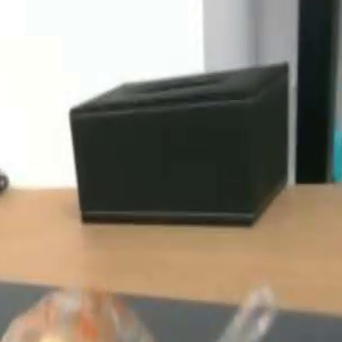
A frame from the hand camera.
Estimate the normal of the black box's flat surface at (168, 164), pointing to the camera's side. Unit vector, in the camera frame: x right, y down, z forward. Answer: x=-0.40, y=0.24, z=-0.88
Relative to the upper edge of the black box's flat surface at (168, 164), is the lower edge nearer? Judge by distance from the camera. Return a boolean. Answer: False
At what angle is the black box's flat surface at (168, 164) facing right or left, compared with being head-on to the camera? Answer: Left by 24 degrees.
